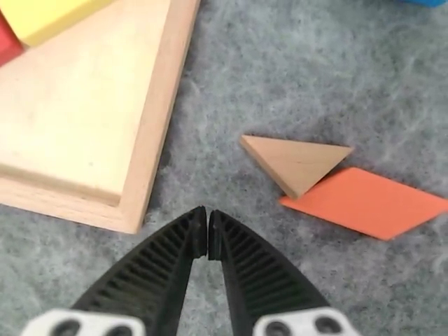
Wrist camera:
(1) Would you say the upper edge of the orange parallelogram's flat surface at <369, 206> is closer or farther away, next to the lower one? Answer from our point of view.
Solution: closer
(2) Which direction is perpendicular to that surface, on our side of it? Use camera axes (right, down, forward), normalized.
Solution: (0.04, 0.11, -0.99)
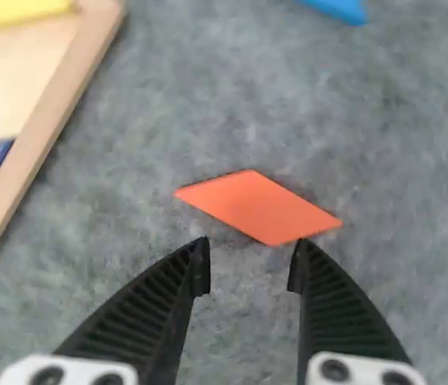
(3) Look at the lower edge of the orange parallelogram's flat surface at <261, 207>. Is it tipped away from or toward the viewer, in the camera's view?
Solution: away
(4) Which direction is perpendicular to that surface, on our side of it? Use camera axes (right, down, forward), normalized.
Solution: (0.16, 0.18, -0.97)
